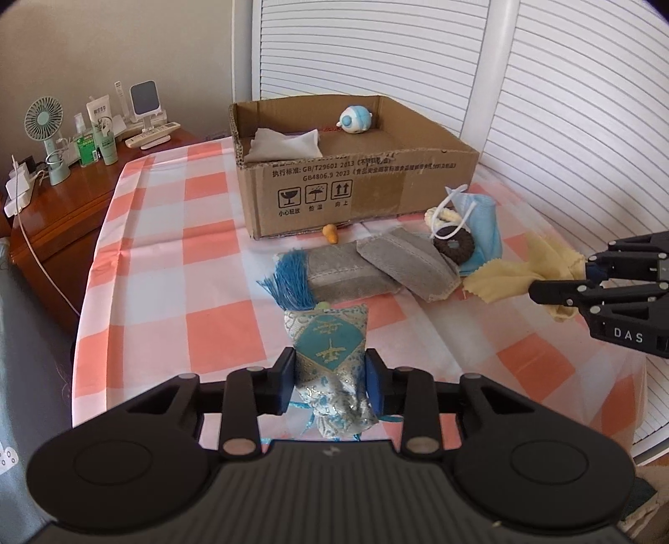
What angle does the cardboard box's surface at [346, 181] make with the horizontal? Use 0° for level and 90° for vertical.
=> 90°
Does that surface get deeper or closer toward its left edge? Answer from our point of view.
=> Closer
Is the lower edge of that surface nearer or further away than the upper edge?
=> Further away
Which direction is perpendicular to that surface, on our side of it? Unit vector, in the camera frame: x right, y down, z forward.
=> x=0.34, y=0.69, z=-0.63
